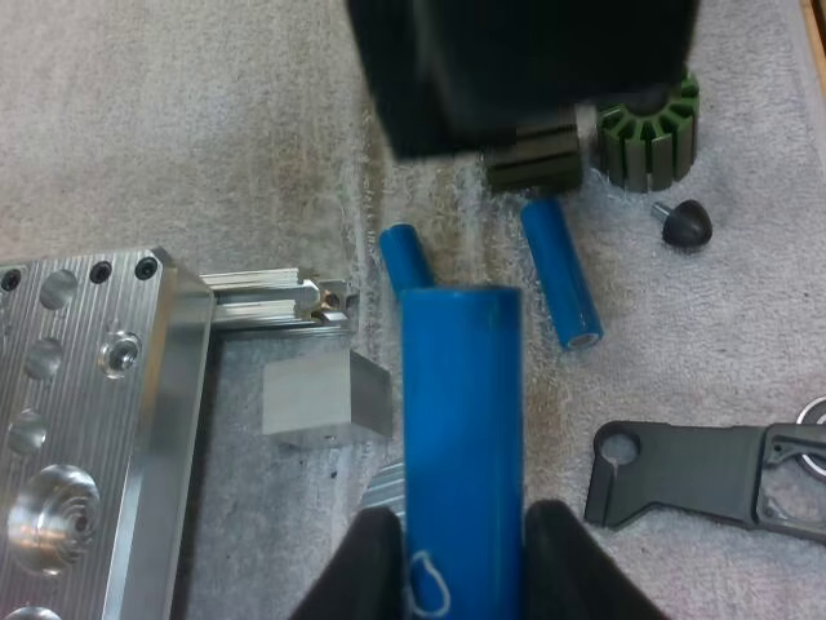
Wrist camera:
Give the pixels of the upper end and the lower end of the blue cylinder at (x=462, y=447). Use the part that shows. (x=461, y=288) and (x=463, y=619)
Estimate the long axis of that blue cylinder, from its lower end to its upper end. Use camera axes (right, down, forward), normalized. (-0.01, -1.00, -0.06)
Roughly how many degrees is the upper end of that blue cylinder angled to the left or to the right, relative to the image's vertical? 0 deg.
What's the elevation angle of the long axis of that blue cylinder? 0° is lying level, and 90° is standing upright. 25 deg.
